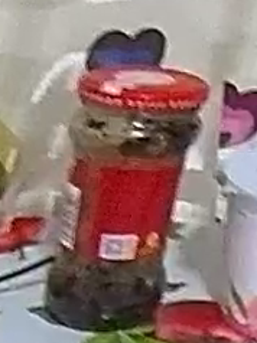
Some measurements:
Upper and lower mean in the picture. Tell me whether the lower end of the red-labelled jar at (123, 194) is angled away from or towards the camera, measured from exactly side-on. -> away
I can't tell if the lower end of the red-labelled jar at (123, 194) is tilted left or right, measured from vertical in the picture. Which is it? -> left
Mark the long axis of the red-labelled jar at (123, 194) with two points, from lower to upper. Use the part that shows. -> (103, 329) and (151, 61)
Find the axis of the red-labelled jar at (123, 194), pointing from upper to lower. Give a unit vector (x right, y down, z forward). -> (-0.11, 0.94, 0.33)
